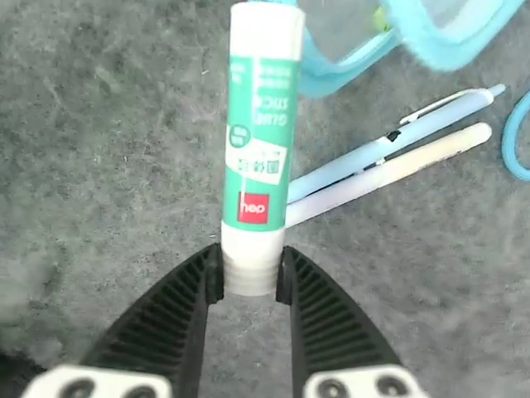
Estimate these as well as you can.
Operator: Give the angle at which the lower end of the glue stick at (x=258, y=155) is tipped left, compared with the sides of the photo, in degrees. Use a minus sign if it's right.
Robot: 4
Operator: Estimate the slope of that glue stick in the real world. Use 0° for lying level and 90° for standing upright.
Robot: 10°
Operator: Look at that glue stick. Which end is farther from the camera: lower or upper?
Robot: lower
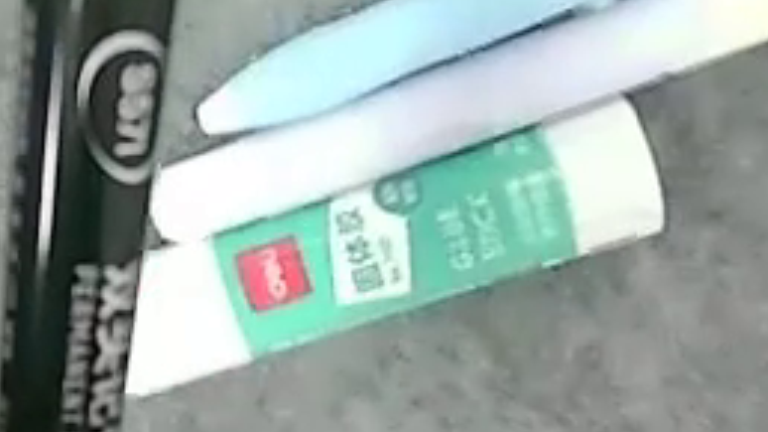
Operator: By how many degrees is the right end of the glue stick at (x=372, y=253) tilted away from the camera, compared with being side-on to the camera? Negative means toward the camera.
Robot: -4
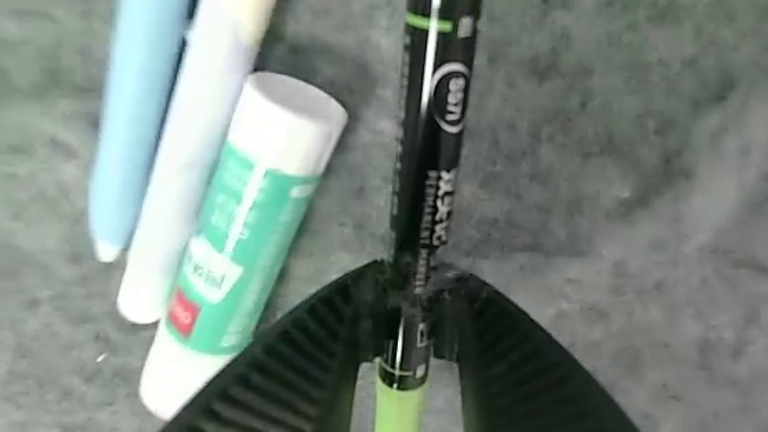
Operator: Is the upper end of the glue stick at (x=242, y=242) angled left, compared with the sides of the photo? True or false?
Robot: false
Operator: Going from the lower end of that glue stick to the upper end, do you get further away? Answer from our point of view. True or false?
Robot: false
